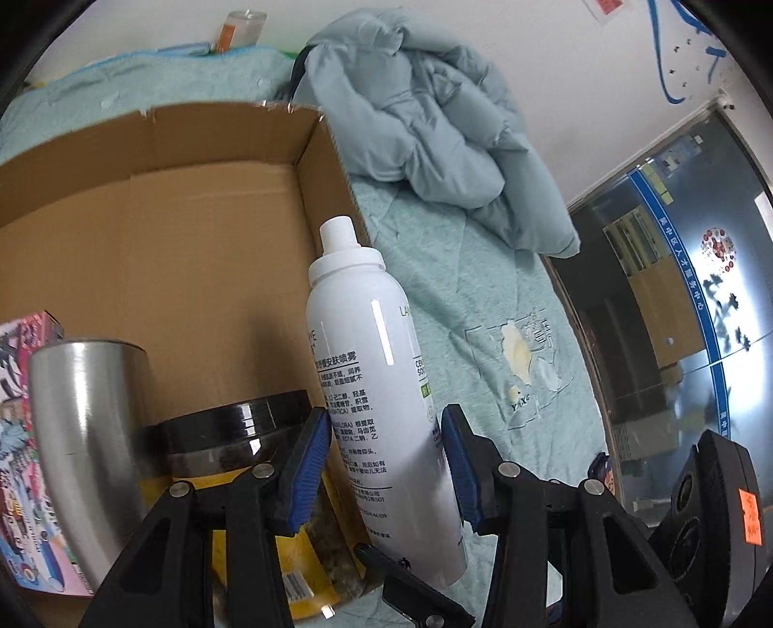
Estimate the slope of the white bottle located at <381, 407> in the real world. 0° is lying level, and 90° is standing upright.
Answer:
4 deg
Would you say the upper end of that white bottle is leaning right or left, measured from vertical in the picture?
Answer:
Left
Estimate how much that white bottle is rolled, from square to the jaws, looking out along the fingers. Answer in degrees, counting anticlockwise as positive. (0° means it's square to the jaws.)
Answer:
18
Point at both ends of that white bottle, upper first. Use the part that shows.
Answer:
<330, 218> and <440, 589>
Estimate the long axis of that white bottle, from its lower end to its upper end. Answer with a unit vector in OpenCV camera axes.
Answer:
[-0.28, -0.94, 0.18]
